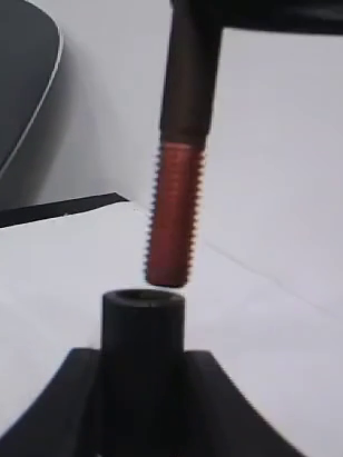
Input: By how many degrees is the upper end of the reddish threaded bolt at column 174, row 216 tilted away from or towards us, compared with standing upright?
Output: 14 deg away.
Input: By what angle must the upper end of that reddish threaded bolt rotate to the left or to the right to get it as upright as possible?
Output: Turn it 11 deg right.
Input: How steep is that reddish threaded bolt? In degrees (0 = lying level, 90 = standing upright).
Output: 72 deg.
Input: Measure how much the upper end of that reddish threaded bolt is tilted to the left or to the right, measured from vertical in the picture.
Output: 7 deg right.
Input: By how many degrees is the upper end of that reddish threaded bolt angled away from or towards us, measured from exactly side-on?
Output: 6 deg towards.
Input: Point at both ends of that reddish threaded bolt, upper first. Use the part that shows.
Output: column 184, row 143 and column 165, row 287
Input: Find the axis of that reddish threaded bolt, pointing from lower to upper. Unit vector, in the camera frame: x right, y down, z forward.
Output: [0.12, -0.98, -0.13]
